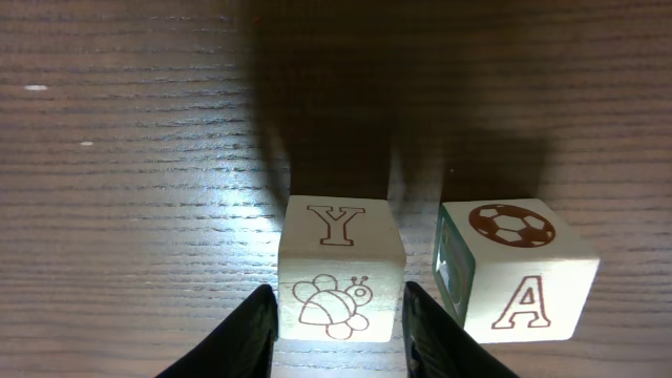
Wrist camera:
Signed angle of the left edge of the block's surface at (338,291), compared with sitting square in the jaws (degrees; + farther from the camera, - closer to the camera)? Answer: -2
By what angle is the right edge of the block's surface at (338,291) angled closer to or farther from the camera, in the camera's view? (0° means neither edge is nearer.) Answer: Farther by 3°
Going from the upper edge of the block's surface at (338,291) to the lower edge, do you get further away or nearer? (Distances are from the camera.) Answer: Further away
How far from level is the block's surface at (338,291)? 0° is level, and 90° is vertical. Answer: 3°
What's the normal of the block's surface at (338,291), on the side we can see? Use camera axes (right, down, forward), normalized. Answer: (0.03, 0.39, -0.92)
